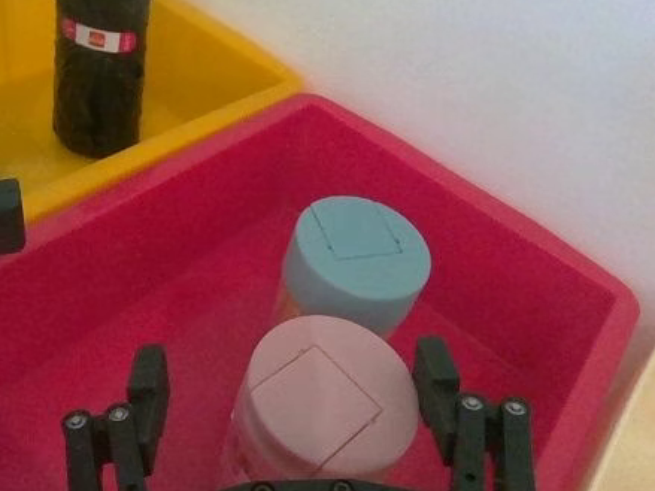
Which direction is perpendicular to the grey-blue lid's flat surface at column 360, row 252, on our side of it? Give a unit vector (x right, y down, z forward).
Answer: [0.25, -0.67, -0.70]
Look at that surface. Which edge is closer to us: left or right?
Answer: Left.
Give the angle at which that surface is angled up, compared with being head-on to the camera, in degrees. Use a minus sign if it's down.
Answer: 44
